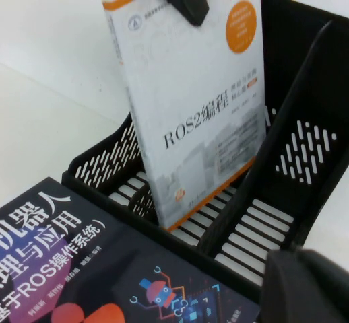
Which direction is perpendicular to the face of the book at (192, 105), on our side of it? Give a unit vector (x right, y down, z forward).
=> (0.76, 0.29, -0.58)
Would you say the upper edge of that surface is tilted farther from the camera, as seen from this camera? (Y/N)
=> N
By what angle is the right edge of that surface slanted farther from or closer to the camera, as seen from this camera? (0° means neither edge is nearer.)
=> 54 degrees farther
